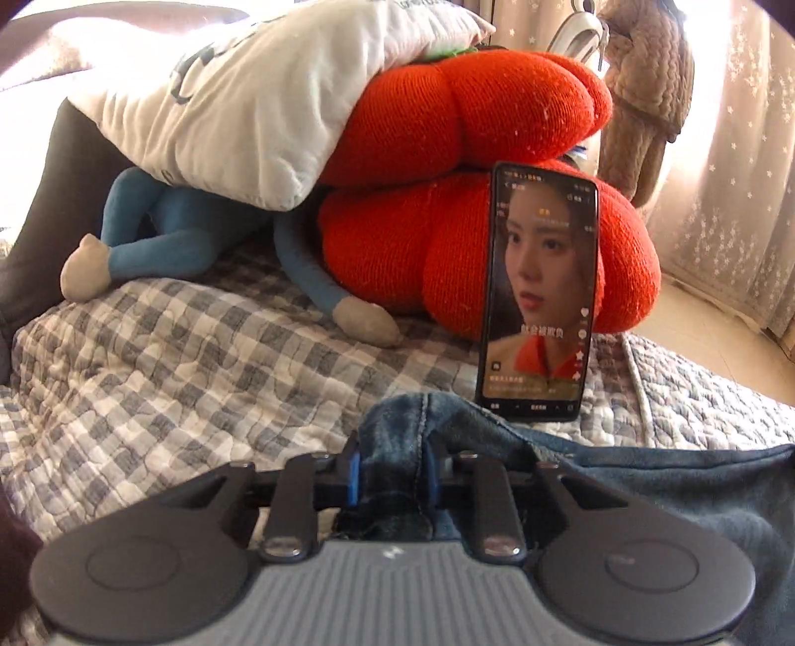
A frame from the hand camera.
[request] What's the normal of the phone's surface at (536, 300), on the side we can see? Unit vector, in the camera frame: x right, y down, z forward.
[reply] (0.00, 0.09, -1.00)
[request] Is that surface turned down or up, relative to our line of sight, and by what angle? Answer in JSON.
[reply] {"direction": "down", "degrees": 2}
